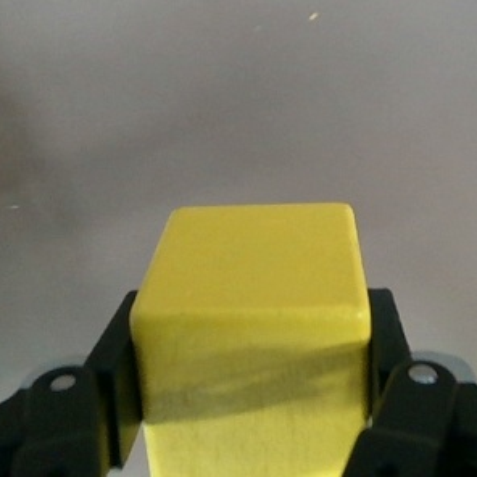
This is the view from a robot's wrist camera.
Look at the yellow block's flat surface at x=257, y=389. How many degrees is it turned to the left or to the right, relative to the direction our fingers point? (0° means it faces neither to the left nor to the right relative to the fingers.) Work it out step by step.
Normal (right, down, forward): [-0.10, 0.46, -0.88]
Fingers: [0.08, -0.34, 0.94]
Result: 1 degree left
